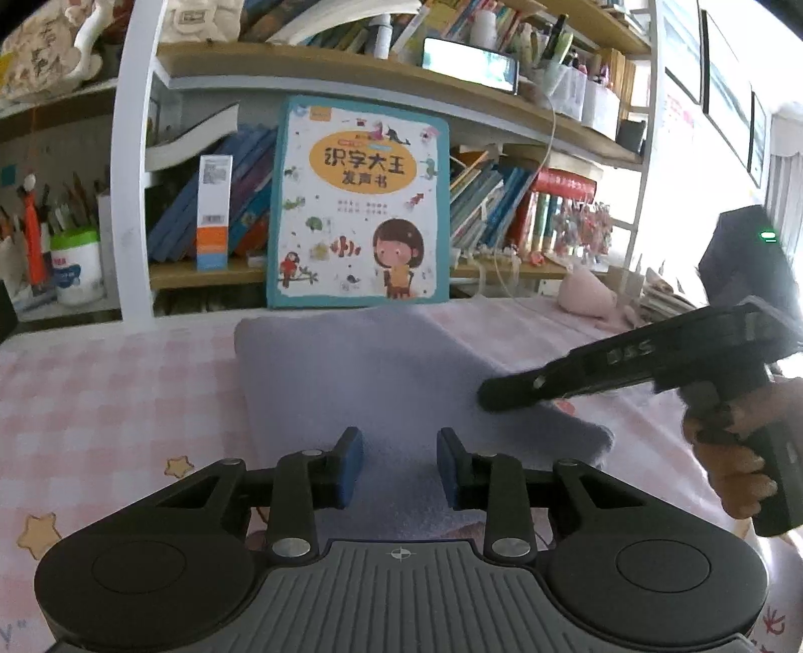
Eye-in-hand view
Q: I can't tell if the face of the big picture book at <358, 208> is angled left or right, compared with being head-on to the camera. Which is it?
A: Right.
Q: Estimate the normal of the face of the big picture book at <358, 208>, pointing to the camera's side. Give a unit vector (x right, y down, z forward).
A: (0.38, 0.06, -0.92)
